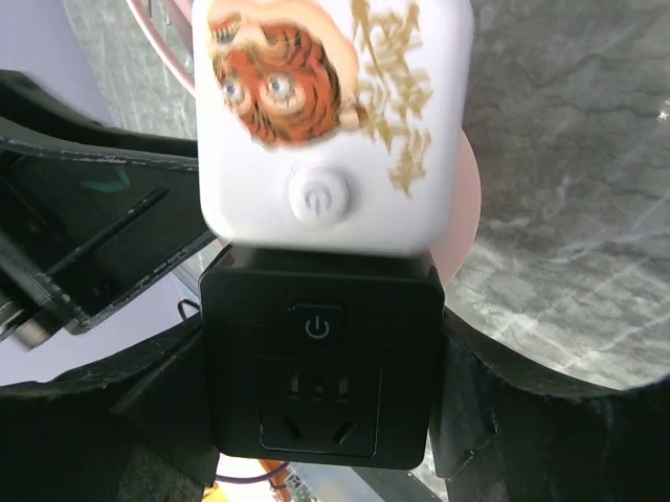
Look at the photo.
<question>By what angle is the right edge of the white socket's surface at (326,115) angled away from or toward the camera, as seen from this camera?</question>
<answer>6° toward</answer>
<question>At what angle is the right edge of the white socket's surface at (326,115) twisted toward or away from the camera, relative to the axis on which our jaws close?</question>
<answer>3° toward</answer>
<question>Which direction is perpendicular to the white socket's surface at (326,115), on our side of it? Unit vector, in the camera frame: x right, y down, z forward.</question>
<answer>(-0.09, 0.38, -0.92)</answer>
